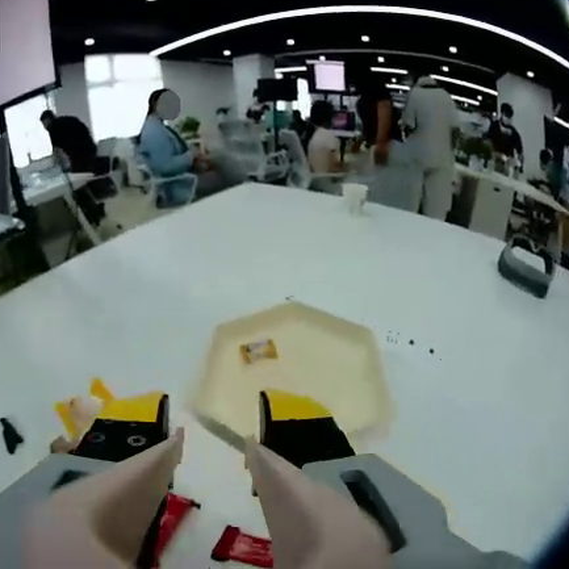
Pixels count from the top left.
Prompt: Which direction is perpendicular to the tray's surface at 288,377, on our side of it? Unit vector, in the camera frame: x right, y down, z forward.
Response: [0.03, -0.81, -0.59]

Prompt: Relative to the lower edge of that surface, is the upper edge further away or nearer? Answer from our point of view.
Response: Further away

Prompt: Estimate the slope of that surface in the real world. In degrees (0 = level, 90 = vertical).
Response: 2 degrees

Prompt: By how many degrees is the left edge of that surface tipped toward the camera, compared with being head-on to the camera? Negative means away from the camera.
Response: 5

